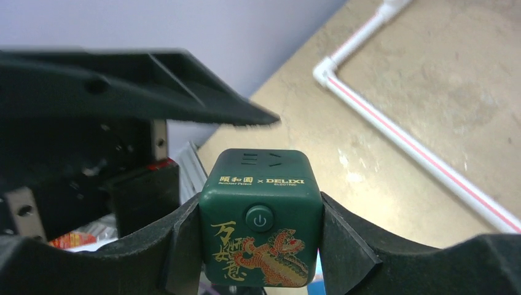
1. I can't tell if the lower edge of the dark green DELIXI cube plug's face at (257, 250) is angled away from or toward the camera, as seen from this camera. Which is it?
away from the camera
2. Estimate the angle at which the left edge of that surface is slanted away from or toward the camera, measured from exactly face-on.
4° away from the camera
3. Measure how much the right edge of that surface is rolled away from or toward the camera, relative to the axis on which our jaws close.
2° toward the camera
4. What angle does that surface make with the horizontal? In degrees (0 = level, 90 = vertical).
46°
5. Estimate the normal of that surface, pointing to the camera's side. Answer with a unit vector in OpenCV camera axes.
(-0.05, 0.25, -0.97)
